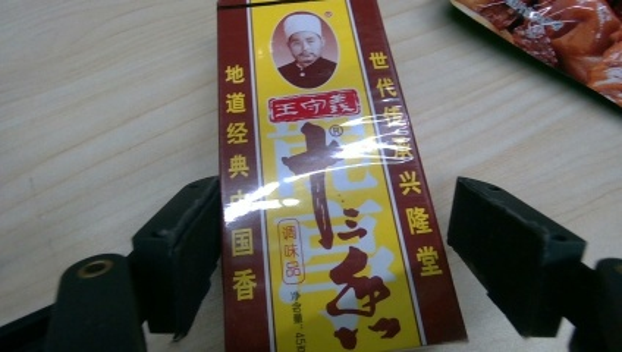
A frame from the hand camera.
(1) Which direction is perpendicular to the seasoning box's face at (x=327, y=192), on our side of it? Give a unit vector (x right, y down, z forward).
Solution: (0.00, -0.36, -0.93)
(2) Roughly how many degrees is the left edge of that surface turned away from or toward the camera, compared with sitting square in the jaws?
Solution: 0 degrees
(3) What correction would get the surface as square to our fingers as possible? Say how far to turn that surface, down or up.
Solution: turn it down by 39 degrees
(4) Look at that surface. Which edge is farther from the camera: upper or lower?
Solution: upper
